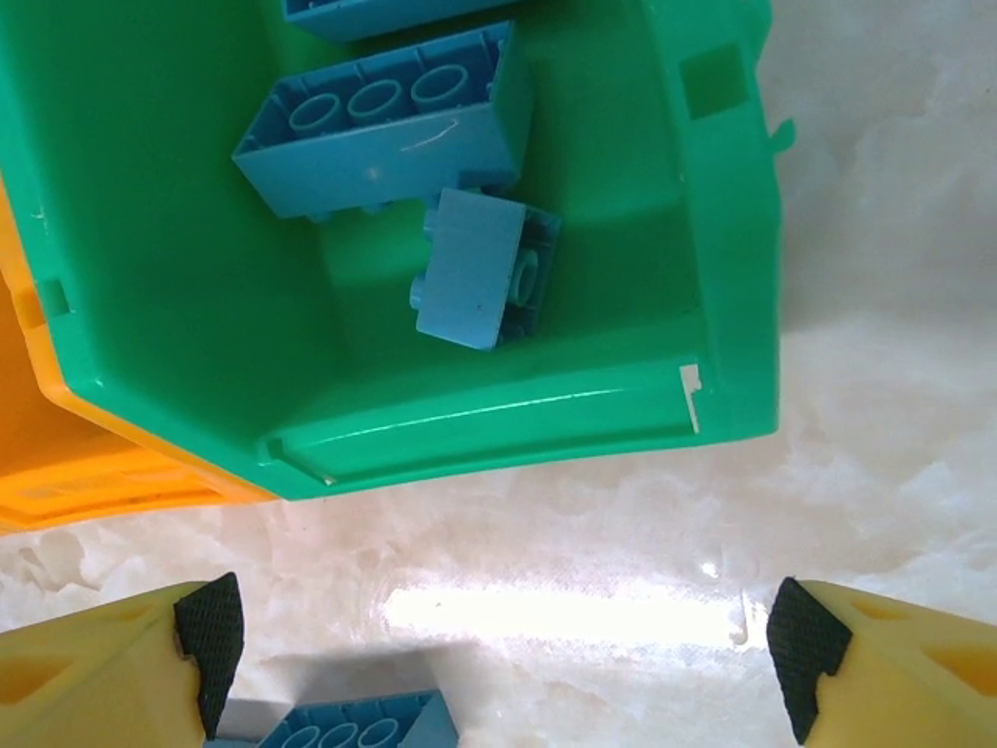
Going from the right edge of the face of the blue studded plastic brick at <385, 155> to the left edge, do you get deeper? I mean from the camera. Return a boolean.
True
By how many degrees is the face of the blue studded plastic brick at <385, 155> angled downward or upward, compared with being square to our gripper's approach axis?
32 degrees downward
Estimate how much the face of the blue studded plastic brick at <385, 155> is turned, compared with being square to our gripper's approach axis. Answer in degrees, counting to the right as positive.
-10
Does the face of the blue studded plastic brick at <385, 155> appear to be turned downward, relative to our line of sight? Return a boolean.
True
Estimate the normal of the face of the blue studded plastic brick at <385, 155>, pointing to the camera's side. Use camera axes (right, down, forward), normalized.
(-0.15, 0.83, -0.53)
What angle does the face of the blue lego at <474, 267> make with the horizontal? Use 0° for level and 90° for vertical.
1 degree
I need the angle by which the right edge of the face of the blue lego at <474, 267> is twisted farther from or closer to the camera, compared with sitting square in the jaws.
19 degrees closer to the camera
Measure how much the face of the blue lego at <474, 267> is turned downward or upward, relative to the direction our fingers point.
15 degrees upward
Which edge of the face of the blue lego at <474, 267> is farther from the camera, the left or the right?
The left edge
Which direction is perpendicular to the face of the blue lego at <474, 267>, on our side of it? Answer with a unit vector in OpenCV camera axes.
(-0.32, 0.17, -0.93)
